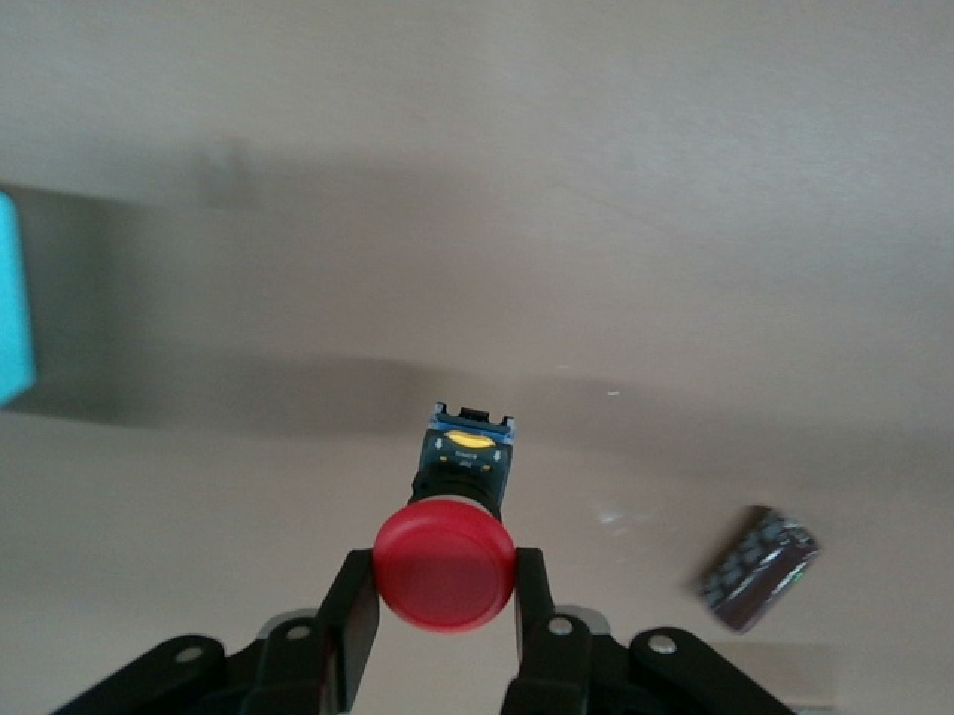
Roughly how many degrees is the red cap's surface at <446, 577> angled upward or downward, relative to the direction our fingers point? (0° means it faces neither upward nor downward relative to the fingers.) Down by 9 degrees
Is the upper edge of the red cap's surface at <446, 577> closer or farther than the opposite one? Closer
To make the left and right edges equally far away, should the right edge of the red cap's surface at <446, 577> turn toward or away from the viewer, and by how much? Turn it away from the viewer by 7 degrees
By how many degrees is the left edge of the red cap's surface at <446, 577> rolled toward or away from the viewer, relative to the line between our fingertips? Away by 3 degrees
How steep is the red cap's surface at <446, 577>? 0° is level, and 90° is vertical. 6 degrees
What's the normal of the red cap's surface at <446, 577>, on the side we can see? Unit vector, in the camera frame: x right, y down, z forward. (-0.06, 0.22, -0.97)
